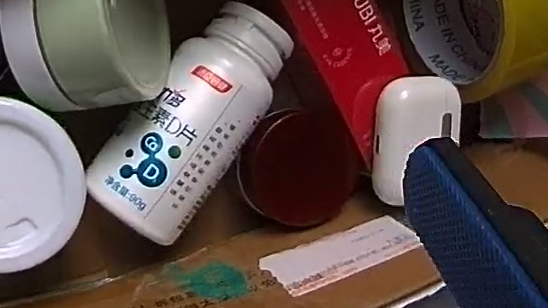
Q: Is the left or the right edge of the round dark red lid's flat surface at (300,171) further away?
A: right
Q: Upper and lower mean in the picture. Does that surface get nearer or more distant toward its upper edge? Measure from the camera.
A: nearer
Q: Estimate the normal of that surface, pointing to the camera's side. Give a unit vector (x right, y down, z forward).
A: [0.37, 0.13, -0.92]
